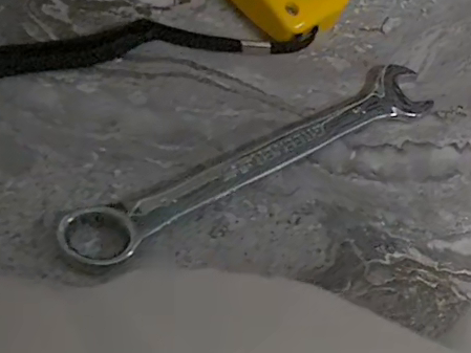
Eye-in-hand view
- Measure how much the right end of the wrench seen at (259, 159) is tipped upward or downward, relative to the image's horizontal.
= Up by 26°.
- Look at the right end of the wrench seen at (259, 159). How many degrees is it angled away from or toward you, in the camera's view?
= Away by 29°.
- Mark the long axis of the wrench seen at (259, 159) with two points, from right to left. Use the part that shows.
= (420, 81) and (64, 254)
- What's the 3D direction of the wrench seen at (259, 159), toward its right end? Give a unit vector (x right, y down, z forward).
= (0.77, -0.47, 0.44)
